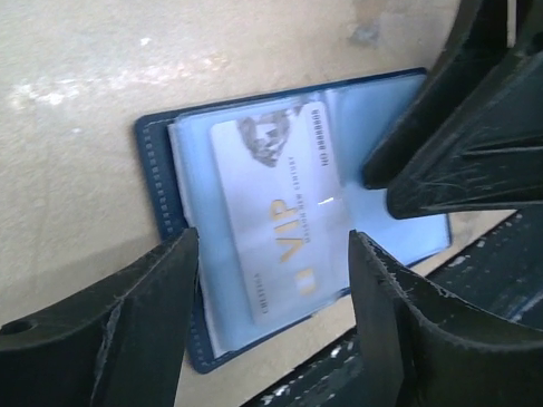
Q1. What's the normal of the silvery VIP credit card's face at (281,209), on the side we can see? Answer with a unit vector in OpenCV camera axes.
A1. [0.47, 0.10, -0.88]

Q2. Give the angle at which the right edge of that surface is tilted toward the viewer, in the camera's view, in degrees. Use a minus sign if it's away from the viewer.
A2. -29

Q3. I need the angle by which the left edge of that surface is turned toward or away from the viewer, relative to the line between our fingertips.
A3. 30° toward

